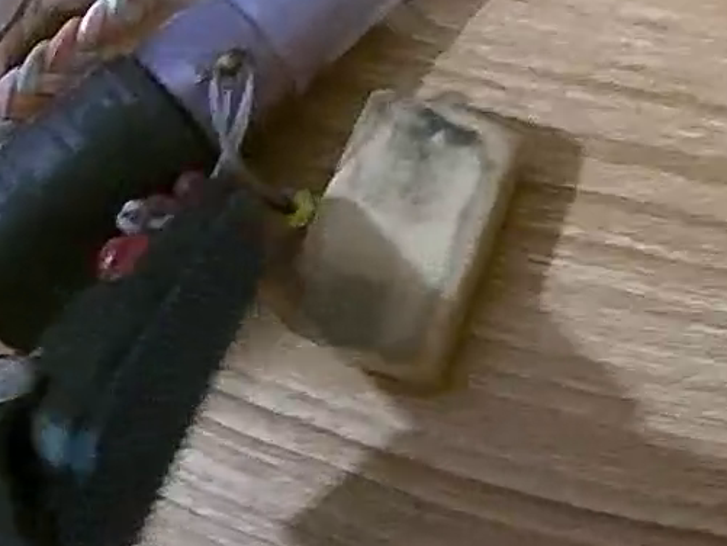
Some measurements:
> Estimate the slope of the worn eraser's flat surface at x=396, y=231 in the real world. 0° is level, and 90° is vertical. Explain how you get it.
Normal (right, down, forward): [-0.14, -0.26, -0.96]
Up: [-0.20, -0.31, -0.93]
Result: 5 degrees
